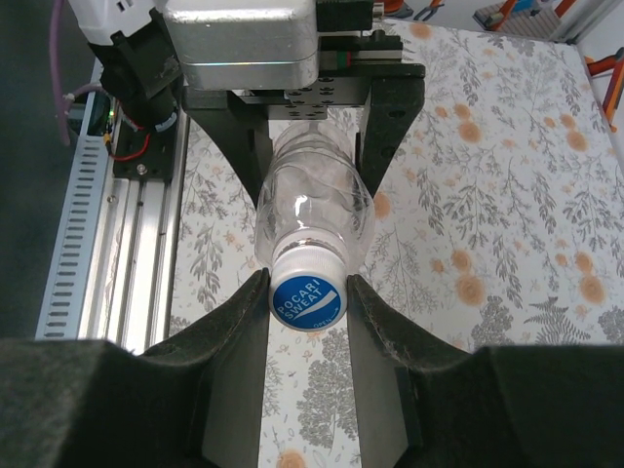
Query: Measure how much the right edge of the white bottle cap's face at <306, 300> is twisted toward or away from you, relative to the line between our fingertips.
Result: 3° toward me
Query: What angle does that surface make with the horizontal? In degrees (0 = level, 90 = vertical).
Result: 48°
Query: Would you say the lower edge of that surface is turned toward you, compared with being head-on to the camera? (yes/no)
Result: No
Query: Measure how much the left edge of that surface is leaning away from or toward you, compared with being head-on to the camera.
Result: 5° away from me
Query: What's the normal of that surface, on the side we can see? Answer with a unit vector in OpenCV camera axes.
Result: [-0.06, 0.43, -0.90]
